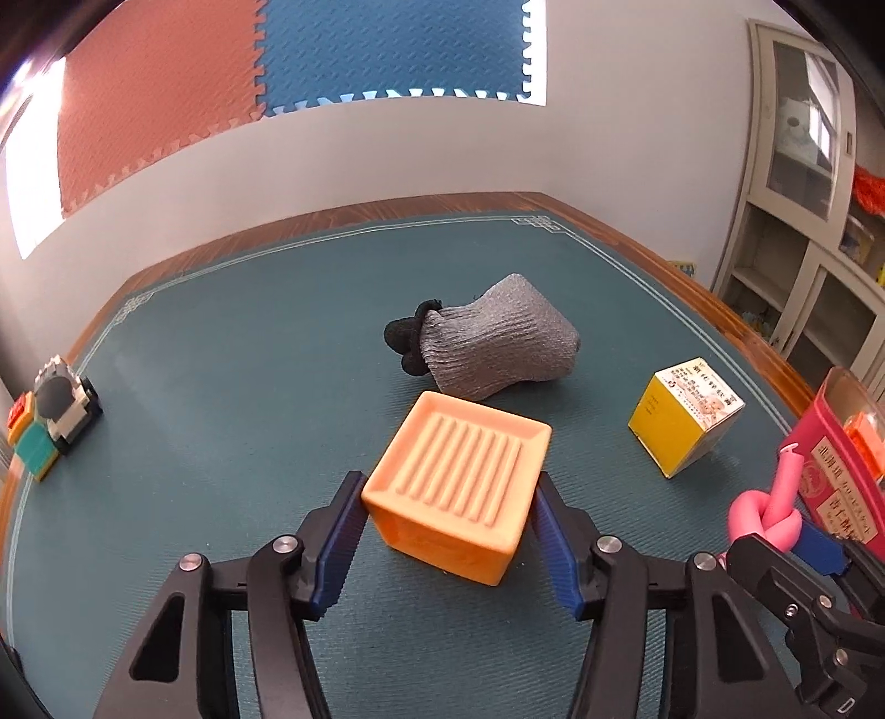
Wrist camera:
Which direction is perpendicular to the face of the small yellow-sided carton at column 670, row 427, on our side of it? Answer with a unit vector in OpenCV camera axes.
[-0.94, 0.23, -0.25]
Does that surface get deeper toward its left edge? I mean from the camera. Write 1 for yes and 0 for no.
1
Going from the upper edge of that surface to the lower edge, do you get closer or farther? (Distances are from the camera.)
farther
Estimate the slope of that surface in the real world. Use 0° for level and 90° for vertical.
90 degrees
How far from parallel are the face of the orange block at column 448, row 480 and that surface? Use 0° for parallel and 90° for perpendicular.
90 degrees
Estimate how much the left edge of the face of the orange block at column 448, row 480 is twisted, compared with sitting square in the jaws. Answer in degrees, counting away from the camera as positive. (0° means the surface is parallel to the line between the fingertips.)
1
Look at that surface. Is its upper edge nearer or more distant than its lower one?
more distant
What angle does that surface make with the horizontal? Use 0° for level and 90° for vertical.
1 degree
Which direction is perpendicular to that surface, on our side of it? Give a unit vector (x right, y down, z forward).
[-0.02, -0.76, -0.65]
